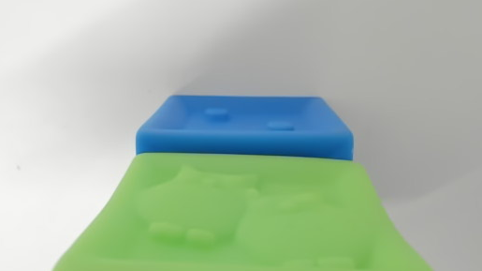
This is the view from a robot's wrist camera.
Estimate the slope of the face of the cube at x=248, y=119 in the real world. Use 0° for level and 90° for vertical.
90 degrees

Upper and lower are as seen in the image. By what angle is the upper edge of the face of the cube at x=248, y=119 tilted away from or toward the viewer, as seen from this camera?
away from the viewer by 78 degrees

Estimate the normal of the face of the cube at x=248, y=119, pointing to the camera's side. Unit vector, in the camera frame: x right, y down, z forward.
x=0.02, y=-0.97, z=-0.25

